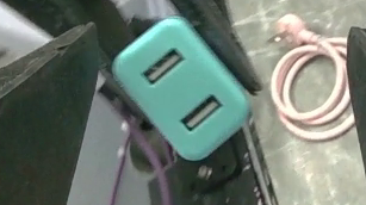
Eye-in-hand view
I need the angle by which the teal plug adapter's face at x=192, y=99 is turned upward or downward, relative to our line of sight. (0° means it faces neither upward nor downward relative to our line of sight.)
down by 17 deg

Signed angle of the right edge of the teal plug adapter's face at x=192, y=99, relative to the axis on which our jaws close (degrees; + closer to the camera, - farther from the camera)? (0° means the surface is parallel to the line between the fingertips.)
-6

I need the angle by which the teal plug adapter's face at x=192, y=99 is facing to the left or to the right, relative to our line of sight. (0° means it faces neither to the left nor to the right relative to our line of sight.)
right by 1 deg

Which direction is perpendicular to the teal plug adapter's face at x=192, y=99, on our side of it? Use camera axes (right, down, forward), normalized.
[-0.01, 0.29, -0.96]

